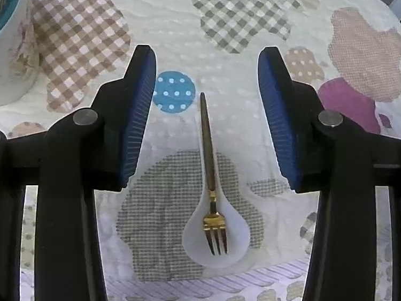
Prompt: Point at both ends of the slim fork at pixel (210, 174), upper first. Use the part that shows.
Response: (202, 92) and (218, 254)

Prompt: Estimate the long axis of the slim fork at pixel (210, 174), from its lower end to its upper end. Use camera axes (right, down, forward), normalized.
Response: (-0.08, -0.97, 0.22)

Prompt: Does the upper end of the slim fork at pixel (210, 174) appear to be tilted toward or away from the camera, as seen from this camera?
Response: Away from the camera

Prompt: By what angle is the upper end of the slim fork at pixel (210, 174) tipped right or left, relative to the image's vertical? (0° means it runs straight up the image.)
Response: Left by 6°

